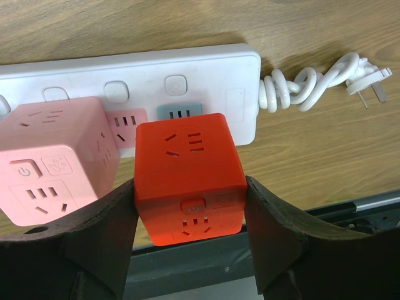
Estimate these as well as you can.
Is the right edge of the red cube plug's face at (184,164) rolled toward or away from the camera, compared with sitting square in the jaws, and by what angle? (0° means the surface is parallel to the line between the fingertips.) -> Toward the camera by 1°.
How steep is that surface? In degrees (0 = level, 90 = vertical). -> 77°.
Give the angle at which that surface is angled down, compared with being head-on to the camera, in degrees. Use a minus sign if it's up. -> -38
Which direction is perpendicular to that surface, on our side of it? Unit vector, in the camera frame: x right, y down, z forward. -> x=-0.03, y=-0.66, z=-0.75
